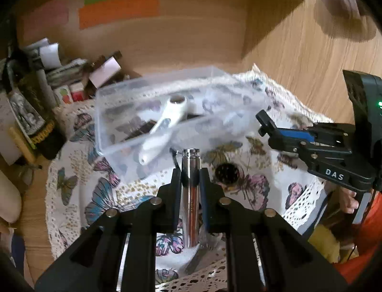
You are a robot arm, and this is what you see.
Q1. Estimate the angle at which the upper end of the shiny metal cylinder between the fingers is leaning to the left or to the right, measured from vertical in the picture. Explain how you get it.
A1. Ends: upper <190, 148>; lower <191, 247>
Result: left by 1°

